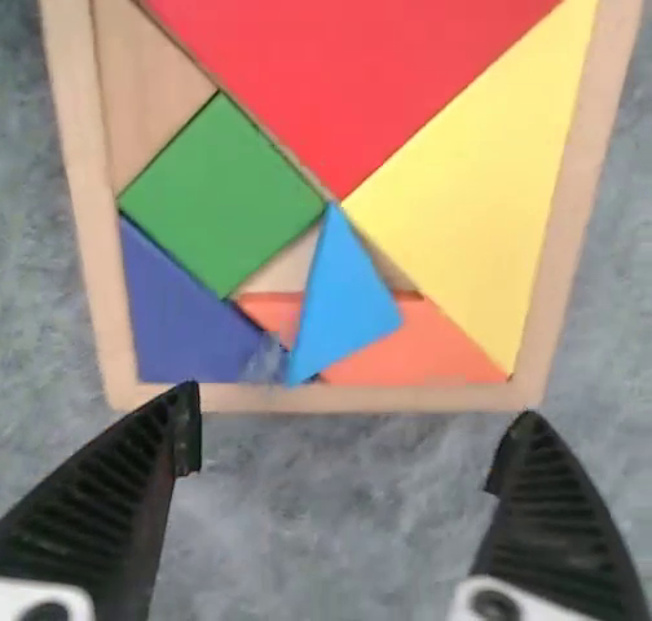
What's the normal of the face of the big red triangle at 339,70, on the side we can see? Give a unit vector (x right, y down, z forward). x=0.11, y=0.46, z=-0.88
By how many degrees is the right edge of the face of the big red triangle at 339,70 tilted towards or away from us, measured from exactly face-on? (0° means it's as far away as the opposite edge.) away by 8 deg
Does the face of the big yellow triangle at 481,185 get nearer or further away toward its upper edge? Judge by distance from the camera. nearer
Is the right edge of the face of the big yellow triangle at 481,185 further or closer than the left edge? further
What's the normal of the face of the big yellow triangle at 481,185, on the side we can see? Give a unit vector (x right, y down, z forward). x=0.11, y=0.46, z=-0.88
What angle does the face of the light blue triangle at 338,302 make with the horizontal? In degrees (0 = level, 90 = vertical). 1 deg
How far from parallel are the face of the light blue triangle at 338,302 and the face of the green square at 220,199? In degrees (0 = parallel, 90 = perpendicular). 2 deg
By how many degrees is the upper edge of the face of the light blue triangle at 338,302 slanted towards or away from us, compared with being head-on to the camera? towards by 27 deg
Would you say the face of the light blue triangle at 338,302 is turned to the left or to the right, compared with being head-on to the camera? right
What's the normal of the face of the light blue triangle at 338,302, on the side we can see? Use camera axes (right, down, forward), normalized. x=0.12, y=0.46, z=-0.88
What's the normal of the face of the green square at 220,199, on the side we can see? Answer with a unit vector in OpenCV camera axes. x=0.09, y=0.46, z=-0.88
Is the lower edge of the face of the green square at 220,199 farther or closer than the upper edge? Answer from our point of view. farther
